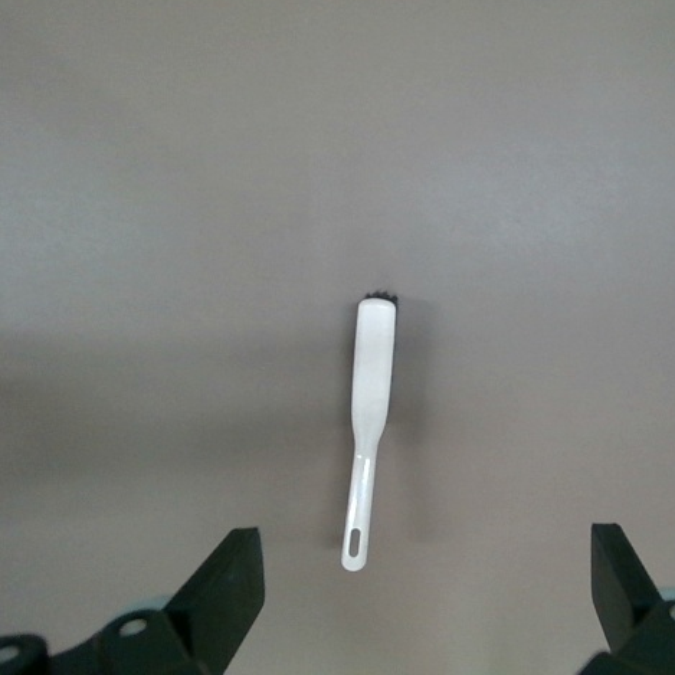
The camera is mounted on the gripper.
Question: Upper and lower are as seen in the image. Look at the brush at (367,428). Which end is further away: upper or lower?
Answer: the lower end

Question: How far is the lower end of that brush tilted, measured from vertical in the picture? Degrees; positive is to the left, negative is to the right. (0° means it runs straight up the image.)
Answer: 6

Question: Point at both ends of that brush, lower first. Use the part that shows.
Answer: (351,570) and (381,297)

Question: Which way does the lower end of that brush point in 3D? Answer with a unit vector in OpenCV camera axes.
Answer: (-0.10, 0.99, 0.10)

